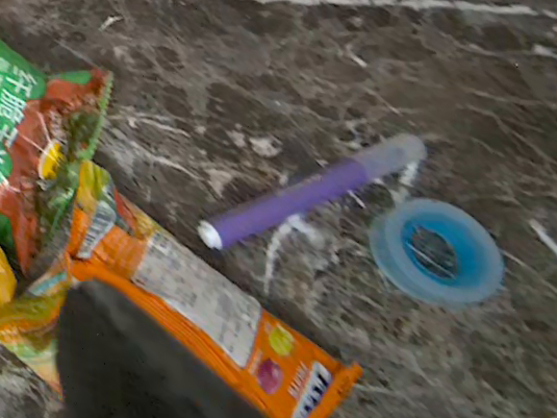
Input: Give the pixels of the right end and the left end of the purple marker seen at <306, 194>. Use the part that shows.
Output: <423, 141> and <202, 241>
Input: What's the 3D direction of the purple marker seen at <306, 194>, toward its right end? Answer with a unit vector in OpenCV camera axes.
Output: (0.78, -0.46, 0.42)
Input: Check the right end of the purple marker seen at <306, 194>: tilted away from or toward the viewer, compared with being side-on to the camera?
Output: Away.
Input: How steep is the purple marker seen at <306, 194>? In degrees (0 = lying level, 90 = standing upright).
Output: 2°.
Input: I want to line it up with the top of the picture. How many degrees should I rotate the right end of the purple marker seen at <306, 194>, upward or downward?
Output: Turn it 24° down.
